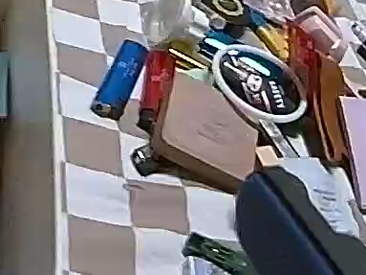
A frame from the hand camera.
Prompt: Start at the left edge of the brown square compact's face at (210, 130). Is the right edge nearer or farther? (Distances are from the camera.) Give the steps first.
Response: Normal (right, down, forward): x=0.50, y=-0.45, z=-0.74
Result: farther

